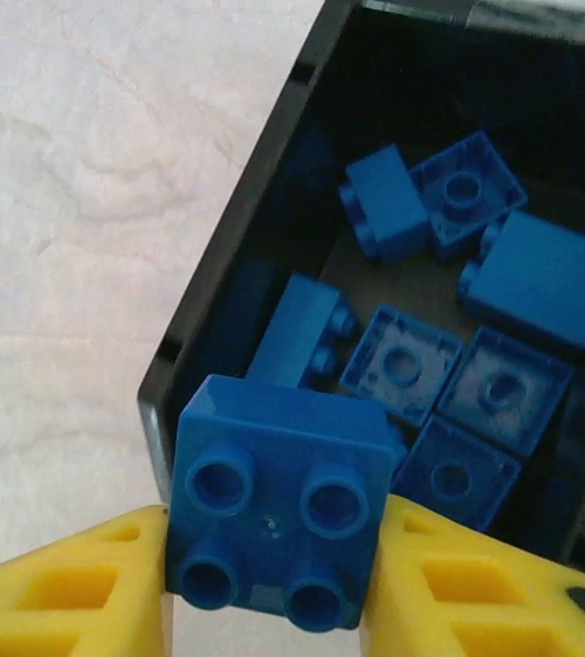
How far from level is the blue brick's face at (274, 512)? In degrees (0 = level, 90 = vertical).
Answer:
24°
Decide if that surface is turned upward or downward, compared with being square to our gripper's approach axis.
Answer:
up
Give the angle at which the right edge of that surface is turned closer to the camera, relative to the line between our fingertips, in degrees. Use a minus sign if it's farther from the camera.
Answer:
5
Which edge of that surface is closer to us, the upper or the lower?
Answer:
upper
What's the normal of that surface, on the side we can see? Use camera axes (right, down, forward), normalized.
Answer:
(-0.04, 0.18, -0.98)
